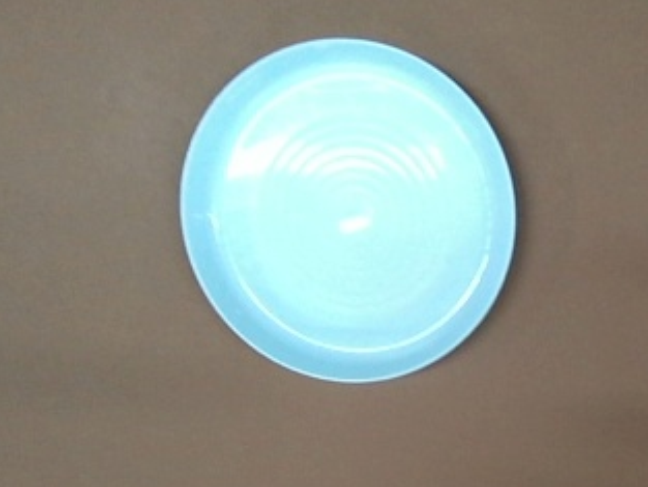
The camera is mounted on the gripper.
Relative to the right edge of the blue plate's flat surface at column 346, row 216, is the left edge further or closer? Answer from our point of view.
further

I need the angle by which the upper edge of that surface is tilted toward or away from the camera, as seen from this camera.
3° toward

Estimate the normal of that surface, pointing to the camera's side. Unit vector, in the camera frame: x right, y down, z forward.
[-0.25, 0.08, -0.96]

